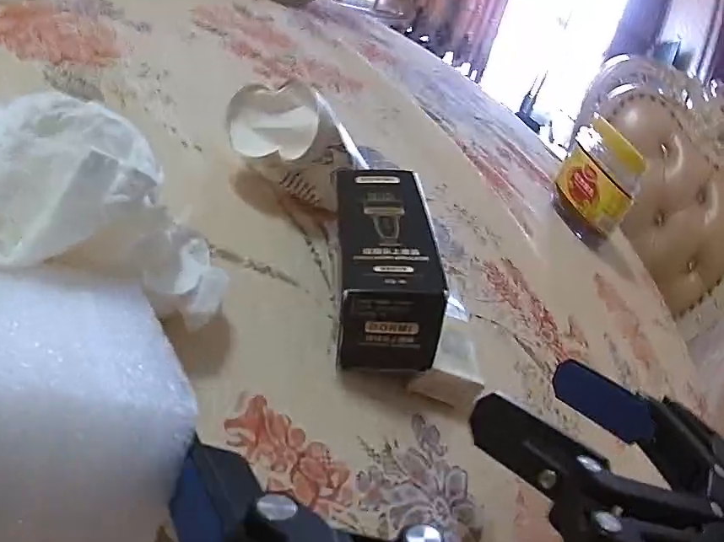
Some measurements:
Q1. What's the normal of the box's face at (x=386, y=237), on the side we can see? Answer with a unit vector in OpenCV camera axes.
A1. x=0.08, y=-0.78, z=-0.62

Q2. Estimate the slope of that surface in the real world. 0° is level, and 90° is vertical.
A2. 25 deg

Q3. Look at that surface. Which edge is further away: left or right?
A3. Right

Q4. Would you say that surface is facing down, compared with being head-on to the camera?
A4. No

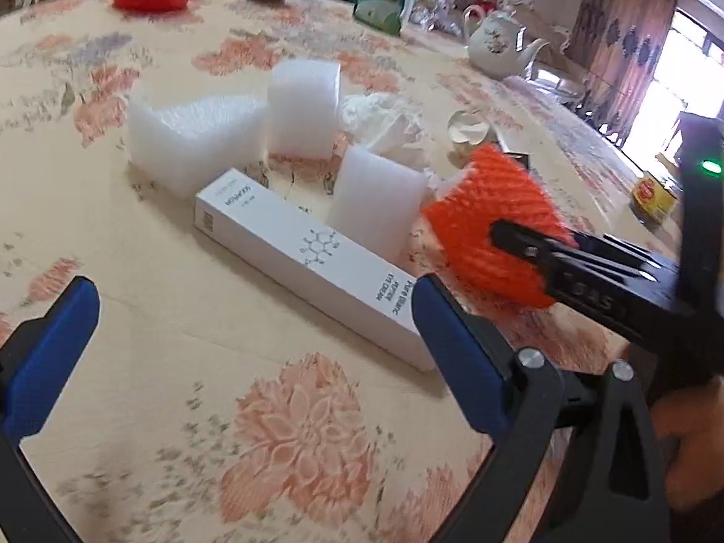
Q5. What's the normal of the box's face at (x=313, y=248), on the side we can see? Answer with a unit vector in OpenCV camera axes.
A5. x=0.33, y=-0.55, z=-0.77

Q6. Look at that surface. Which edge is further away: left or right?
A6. Right

